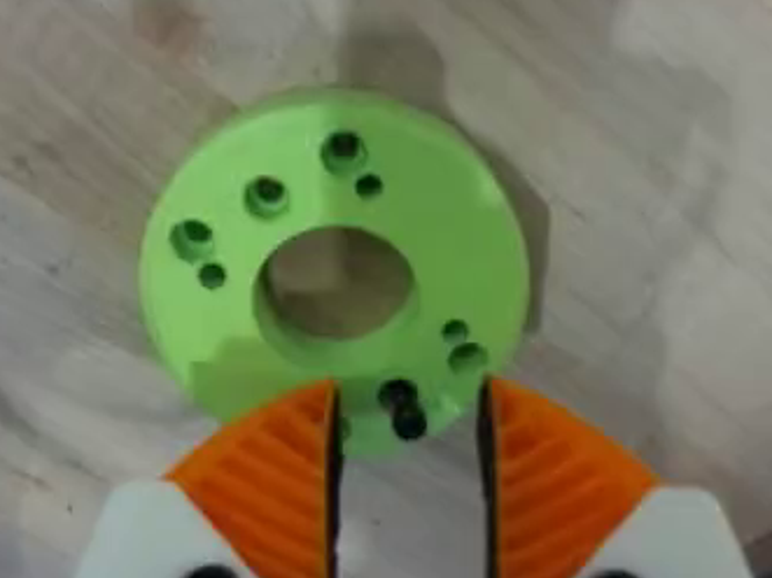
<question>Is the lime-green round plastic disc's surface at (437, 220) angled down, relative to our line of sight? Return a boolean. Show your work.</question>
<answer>Normal (right, down, forward): x=0.05, y=0.39, z=-0.92
Result: True</answer>
